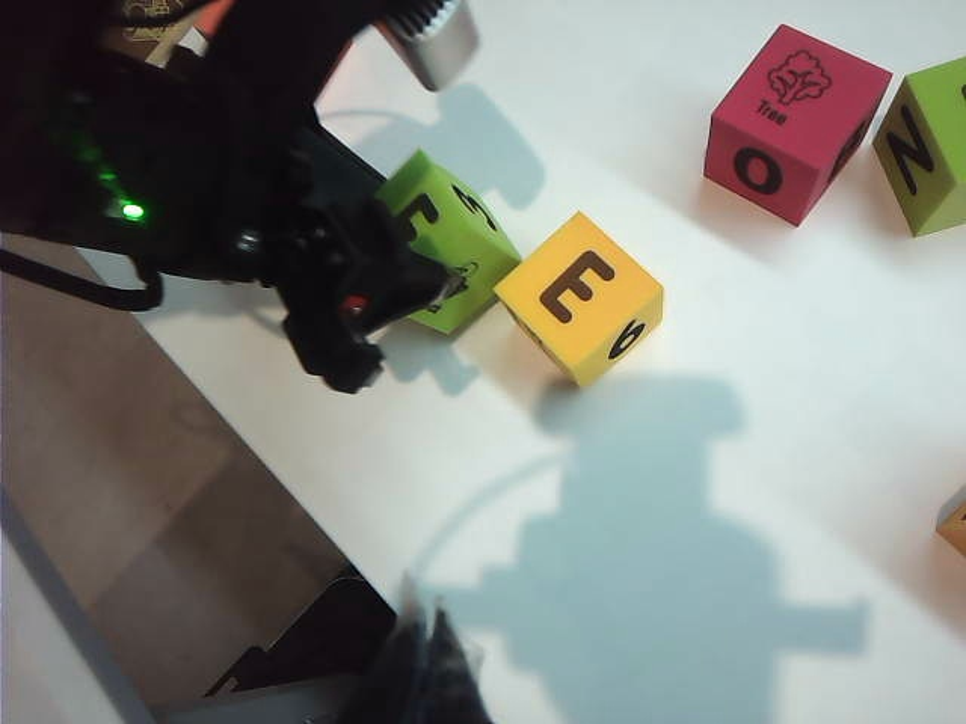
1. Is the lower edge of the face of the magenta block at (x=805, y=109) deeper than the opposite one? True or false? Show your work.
Normal (right, down, forward): (-0.25, -0.24, -0.94)
Result: false
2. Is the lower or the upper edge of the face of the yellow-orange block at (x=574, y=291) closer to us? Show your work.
Normal (right, down, forward): (-0.23, -0.25, -0.94)
Result: lower
